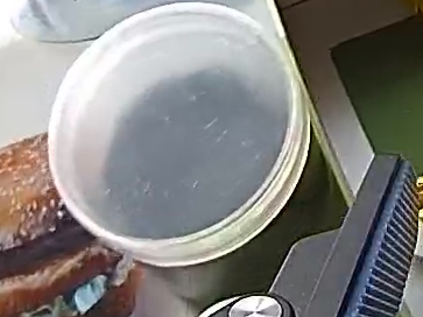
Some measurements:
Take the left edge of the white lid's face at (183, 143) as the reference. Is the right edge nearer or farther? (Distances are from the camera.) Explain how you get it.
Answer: Normal (right, down, forward): (-0.28, -0.40, -0.87)
Result: nearer
